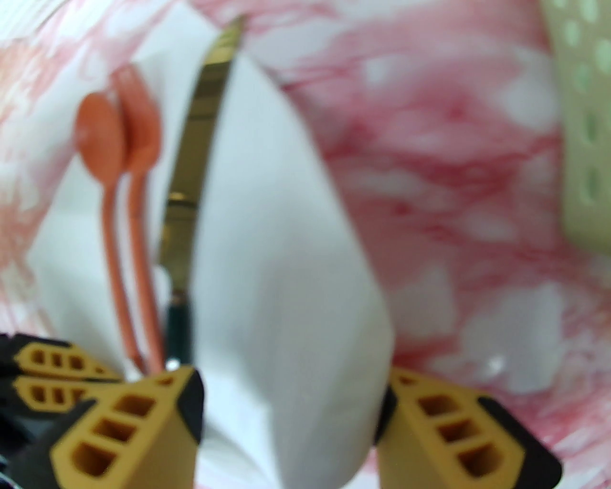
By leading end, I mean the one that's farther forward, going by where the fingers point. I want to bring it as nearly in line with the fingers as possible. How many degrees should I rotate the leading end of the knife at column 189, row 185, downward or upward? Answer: Turn it downward by 69 degrees
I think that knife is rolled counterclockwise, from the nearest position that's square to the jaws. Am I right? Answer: No
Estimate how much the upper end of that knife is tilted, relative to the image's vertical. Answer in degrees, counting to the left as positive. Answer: -10
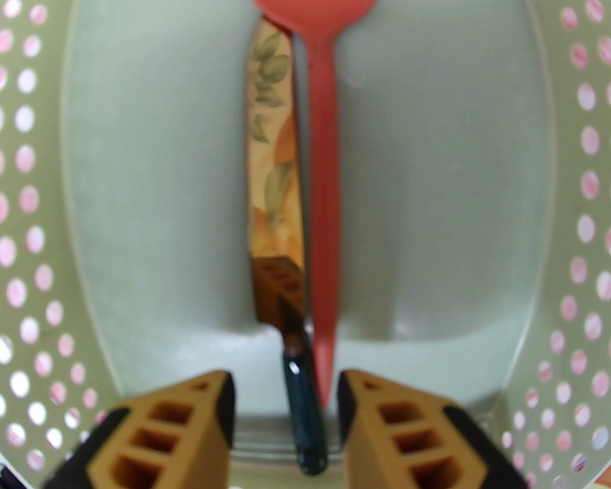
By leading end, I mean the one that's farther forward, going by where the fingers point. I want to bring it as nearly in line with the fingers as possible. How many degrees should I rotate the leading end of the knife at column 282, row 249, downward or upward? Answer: Turn it downward by 74 degrees
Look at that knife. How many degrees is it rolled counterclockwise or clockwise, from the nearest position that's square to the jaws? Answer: Counterclockwise by 6 degrees
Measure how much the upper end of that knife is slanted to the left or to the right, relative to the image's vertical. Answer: To the left by 7 degrees
